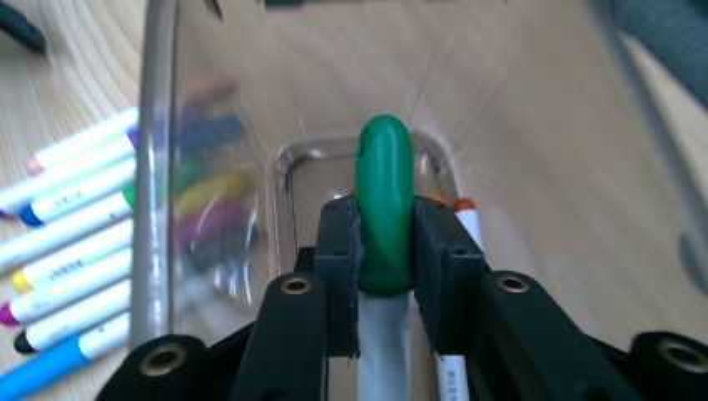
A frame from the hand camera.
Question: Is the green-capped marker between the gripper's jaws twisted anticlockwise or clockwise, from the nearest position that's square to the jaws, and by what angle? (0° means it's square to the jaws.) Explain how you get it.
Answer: Ends: upper (385, 115); lower (388, 295)
Axis, lower to upper (right, down, forward): (0.00, -0.97, 0.23)
Fingers: (-0.01, -0.31, 0.95)
Result: 0°

